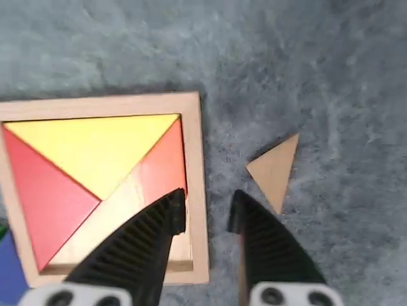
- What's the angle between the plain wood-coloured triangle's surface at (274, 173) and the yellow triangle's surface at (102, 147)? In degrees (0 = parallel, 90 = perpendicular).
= 15°
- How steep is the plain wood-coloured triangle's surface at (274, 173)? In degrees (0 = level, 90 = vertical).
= 14°
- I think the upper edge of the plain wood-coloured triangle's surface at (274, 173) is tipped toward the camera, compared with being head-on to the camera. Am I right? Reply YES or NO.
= YES
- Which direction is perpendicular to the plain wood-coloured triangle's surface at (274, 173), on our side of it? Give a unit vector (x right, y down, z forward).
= x=-0.13, y=0.08, z=-0.99
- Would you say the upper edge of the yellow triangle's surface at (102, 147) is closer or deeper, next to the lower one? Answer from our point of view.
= Closer
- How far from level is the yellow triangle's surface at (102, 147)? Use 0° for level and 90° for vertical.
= 1°
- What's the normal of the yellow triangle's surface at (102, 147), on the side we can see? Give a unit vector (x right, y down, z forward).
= x=-0.03, y=0.33, z=-0.94
